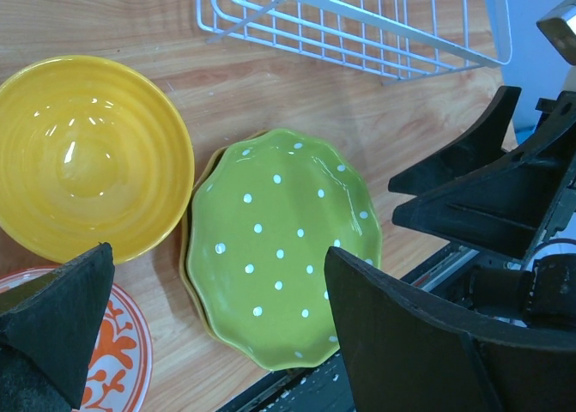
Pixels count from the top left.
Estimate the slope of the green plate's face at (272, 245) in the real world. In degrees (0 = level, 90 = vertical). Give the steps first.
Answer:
Normal (right, down, forward): x=0.60, y=-0.09, z=-0.80
Up: x=0.64, y=-0.07, z=-0.77
Result: 3°
